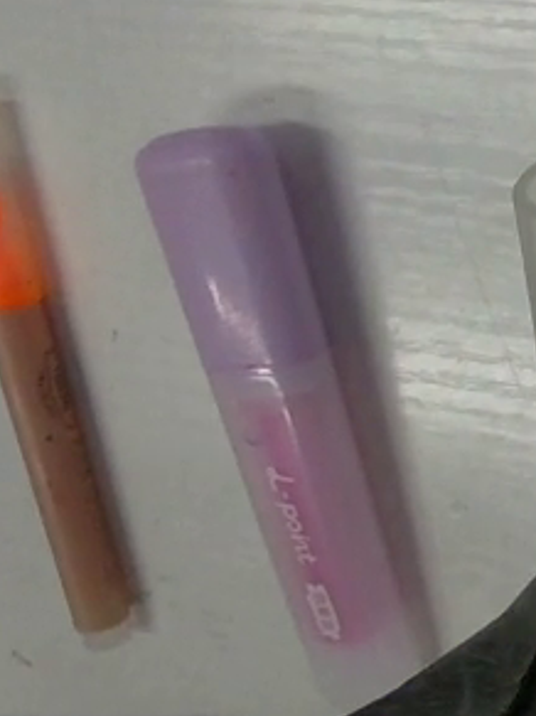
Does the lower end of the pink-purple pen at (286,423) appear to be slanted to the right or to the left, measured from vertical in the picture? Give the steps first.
Ends: lower (372,697); upper (196,129)
Result: to the right

